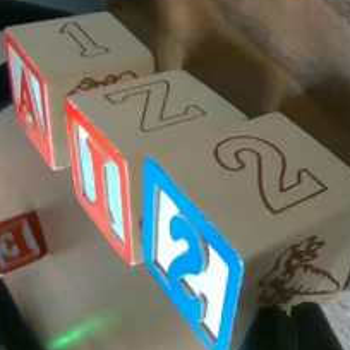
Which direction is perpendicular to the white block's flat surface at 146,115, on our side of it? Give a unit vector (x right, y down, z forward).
(-0.01, -0.77, -0.64)

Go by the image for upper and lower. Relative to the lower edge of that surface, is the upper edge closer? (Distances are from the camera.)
nope

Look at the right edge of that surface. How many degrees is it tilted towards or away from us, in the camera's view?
3 degrees towards us

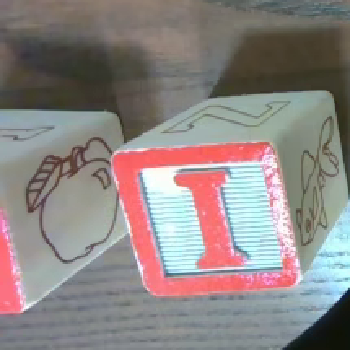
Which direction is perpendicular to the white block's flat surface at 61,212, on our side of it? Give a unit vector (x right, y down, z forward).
(0.85, 0.06, -0.53)

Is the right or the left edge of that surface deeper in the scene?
the right edge

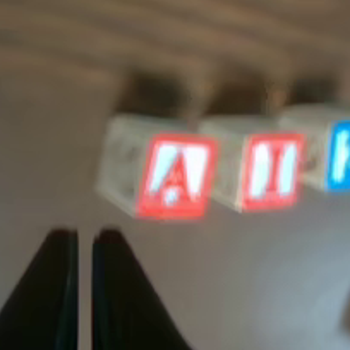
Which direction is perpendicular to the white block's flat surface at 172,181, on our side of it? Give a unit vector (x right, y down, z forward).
(0.57, 0.30, -0.77)

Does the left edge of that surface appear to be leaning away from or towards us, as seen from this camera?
towards us

